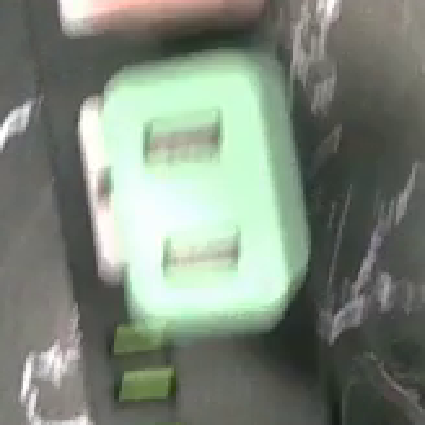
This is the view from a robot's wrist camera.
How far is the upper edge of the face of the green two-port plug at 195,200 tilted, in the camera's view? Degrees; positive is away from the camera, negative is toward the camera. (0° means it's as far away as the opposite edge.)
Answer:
-5
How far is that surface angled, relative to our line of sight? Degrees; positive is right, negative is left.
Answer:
-11
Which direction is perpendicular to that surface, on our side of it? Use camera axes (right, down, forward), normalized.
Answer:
x=-0.18, y=0.10, z=-0.98
